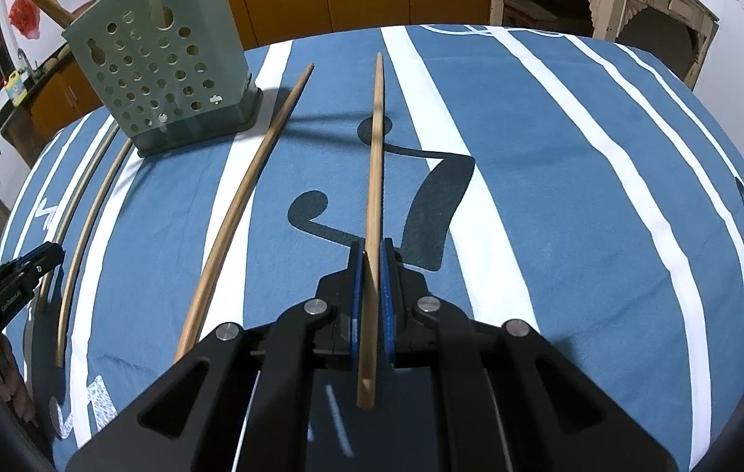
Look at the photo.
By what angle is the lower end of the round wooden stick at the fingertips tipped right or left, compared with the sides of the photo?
2 deg left
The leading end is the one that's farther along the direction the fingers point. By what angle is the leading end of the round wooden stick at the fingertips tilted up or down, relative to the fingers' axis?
34 deg up
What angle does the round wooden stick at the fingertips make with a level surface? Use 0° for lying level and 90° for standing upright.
1 deg
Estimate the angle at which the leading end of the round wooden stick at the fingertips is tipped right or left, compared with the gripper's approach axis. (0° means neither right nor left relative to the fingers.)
3 deg right
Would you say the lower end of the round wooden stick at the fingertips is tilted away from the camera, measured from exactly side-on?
No
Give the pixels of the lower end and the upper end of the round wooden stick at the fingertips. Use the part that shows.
(365, 408) and (380, 53)
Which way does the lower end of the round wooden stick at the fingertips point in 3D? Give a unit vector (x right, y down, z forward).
(-0.04, 0.87, -0.49)
